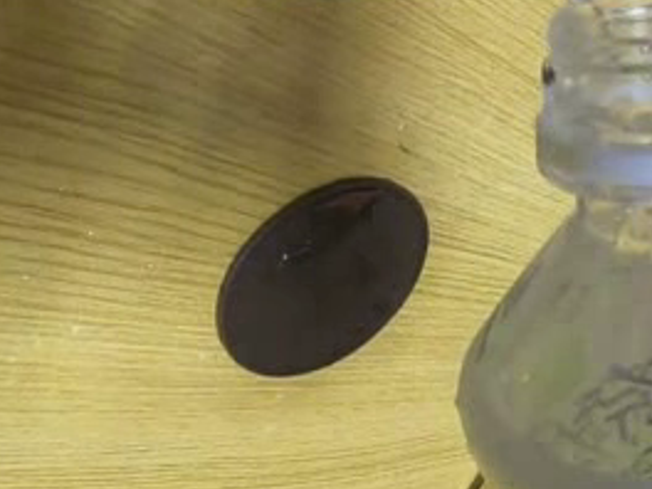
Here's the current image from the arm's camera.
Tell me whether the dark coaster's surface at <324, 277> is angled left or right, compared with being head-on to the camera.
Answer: right
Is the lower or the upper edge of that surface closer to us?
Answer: upper
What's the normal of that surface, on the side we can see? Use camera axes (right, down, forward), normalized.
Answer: x=0.58, y=0.55, z=-0.60
